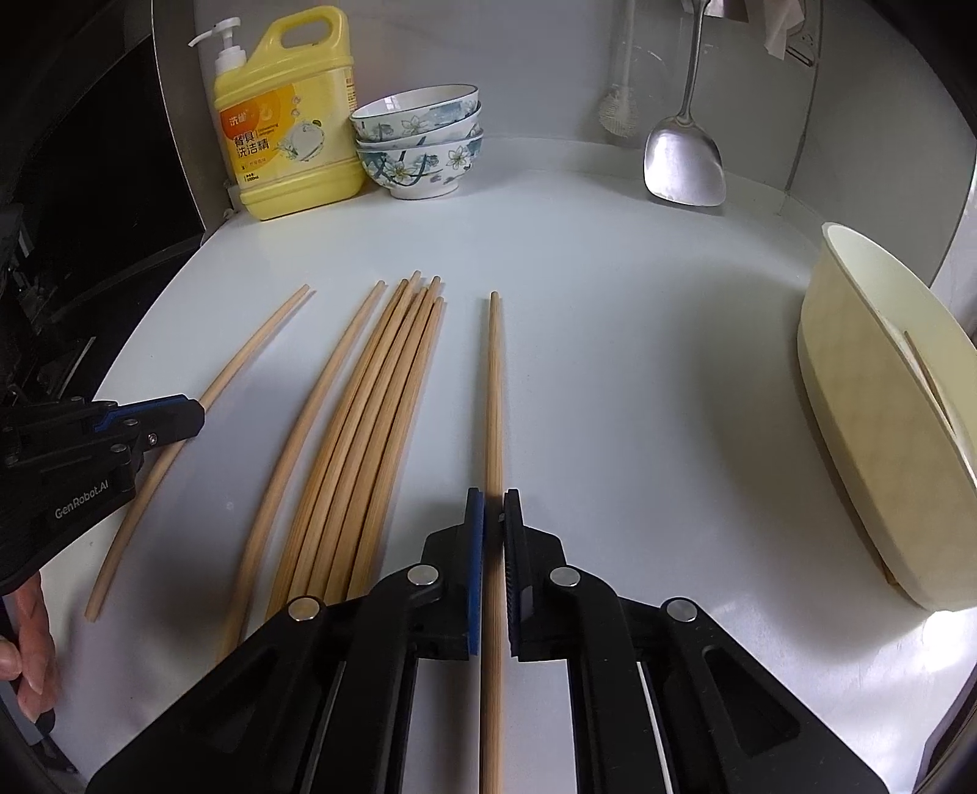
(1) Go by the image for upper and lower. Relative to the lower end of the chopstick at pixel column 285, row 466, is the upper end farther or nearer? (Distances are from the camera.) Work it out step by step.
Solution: Ends: upper column 382, row 281; lower column 224, row 662
Axis, lower to upper (right, down, forward): [0.14, -0.77, 0.62]
Result: farther
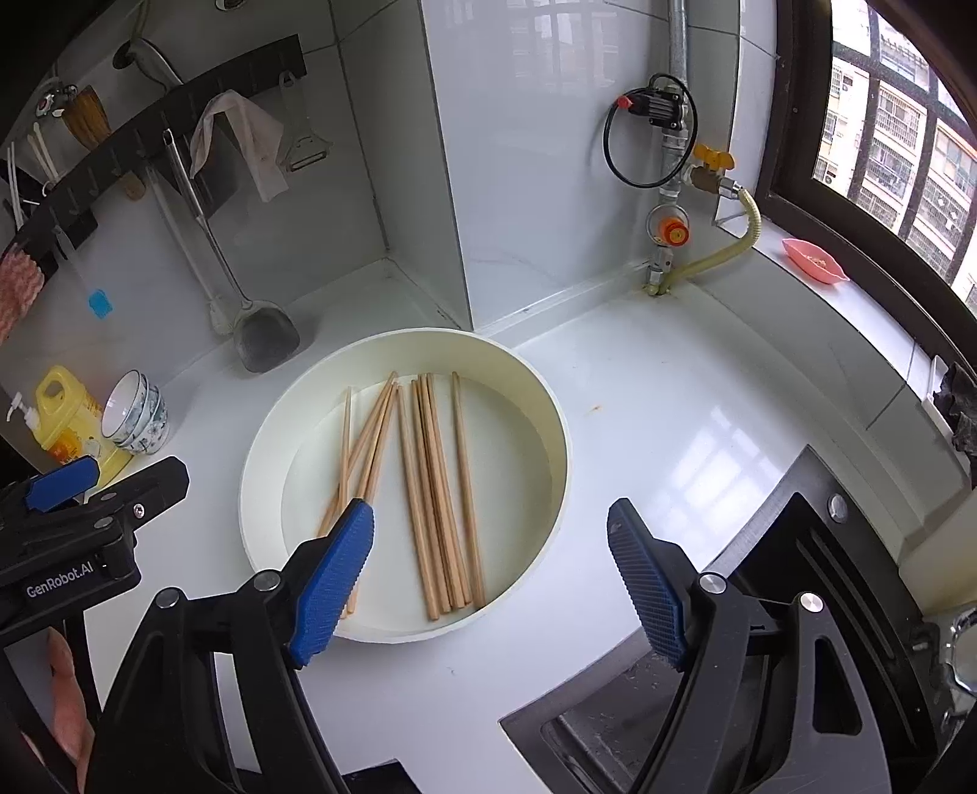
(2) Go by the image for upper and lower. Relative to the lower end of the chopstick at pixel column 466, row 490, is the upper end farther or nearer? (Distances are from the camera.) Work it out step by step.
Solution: Ends: upper column 454, row 372; lower column 481, row 607
Axis, lower to upper (right, down, forward): [-0.13, -0.77, 0.62]
Result: farther
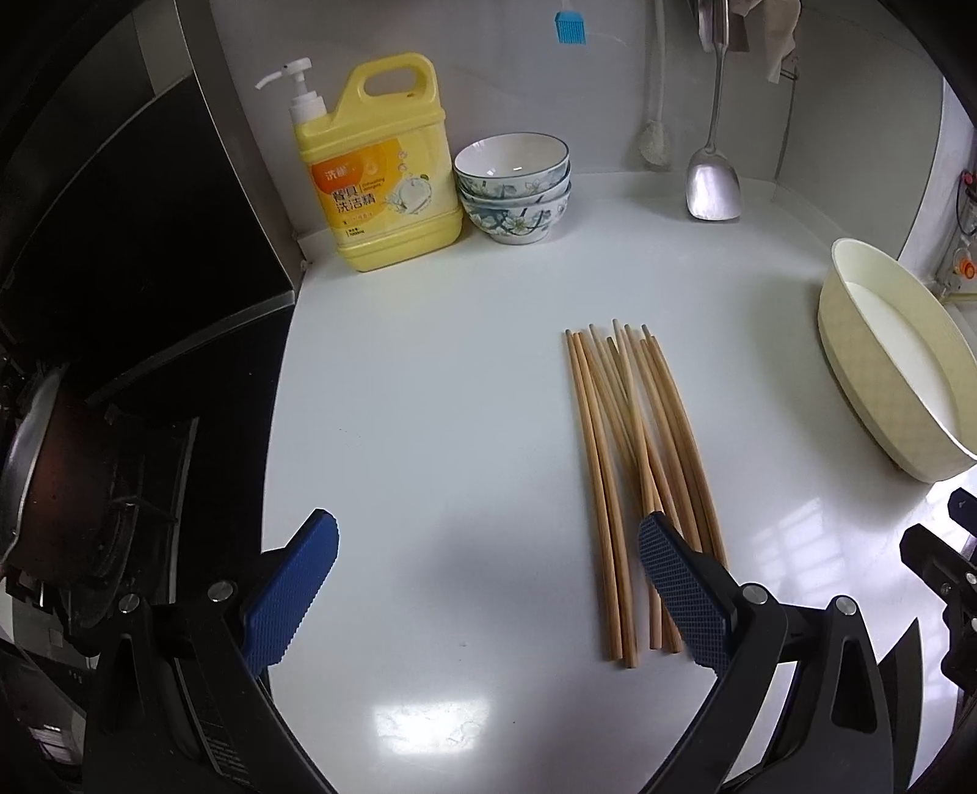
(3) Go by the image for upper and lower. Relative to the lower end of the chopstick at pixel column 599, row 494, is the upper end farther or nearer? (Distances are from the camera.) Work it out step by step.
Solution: Ends: upper column 567, row 329; lower column 616, row 660
Axis, lower to upper (right, down, forward): [-0.02, -0.82, 0.58]
Result: farther
